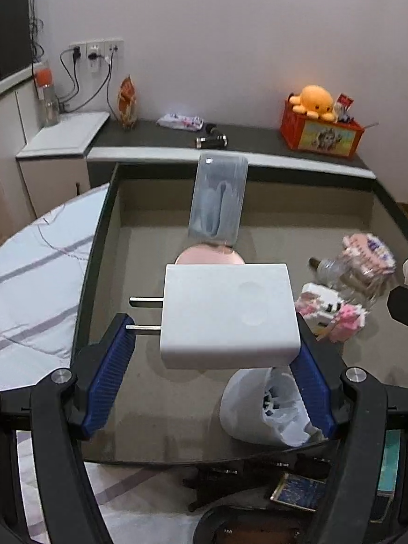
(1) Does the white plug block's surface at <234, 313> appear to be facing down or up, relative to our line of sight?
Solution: Up
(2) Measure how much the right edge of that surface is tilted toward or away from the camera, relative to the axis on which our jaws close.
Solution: Toward the camera by 1°
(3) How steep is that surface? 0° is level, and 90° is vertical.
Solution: 7°
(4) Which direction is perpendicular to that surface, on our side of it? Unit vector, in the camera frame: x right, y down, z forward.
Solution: (-0.01, -0.57, -0.82)
